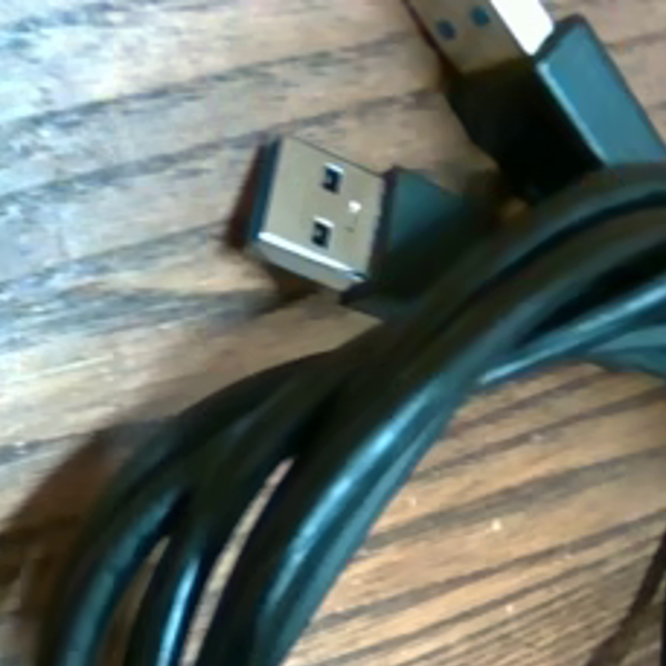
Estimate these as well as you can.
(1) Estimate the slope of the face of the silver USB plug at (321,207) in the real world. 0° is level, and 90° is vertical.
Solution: 12°
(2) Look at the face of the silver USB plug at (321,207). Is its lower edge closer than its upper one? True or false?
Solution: true
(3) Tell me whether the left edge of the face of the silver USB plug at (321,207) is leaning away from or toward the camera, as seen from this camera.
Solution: toward the camera
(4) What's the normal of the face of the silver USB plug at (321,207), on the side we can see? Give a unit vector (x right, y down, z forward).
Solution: (0.58, -0.07, -0.81)
